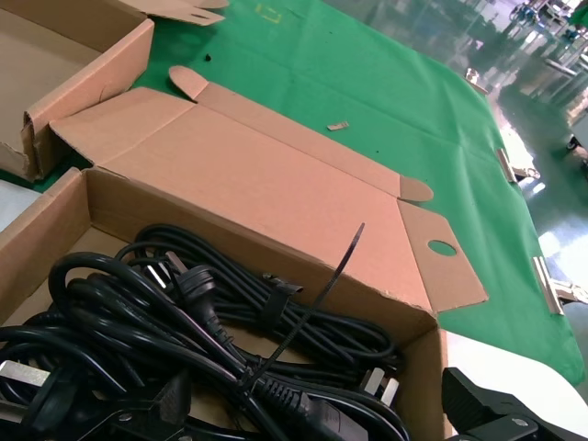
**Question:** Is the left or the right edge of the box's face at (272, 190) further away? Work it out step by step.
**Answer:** Normal (right, down, forward): (0.41, -0.76, -0.51)
Result: Right

